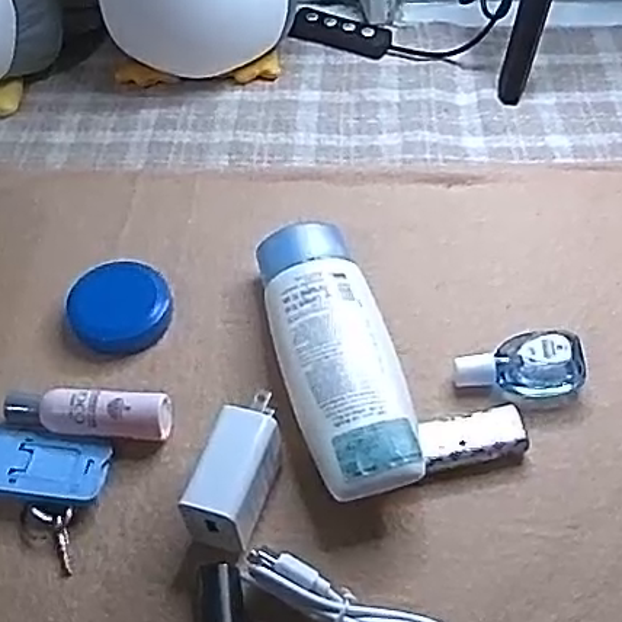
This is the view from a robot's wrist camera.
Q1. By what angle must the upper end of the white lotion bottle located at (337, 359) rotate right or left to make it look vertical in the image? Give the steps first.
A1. Ends: upper (291, 223); lower (383, 493)
Result: turn it 19° right

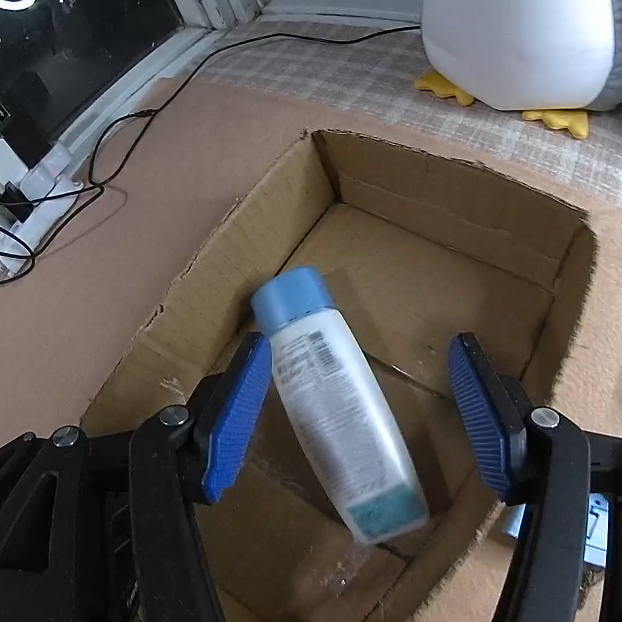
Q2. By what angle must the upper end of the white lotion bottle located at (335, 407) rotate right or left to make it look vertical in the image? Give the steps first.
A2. Ends: upper (280, 273); lower (397, 536)
Result: turn it 24° right

